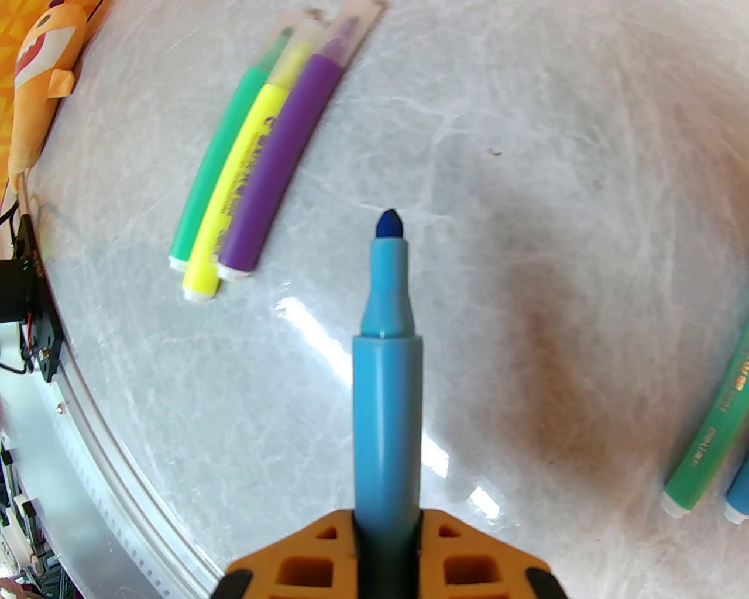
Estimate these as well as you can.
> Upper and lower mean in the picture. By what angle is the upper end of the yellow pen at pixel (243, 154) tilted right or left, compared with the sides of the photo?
25 deg right
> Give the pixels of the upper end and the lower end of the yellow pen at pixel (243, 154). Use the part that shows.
(317, 21) and (188, 300)
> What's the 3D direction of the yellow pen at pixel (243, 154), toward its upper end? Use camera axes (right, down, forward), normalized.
x=0.41, y=-0.90, z=-0.15
